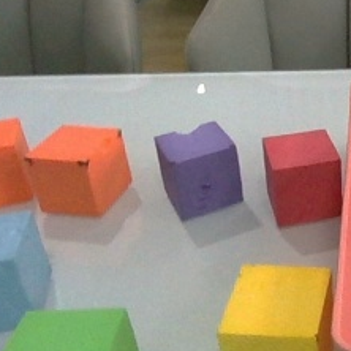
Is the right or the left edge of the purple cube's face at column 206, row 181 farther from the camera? the right edge
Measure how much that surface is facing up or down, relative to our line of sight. down by 31°
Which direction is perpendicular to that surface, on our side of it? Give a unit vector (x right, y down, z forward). [0.27, 0.48, -0.83]
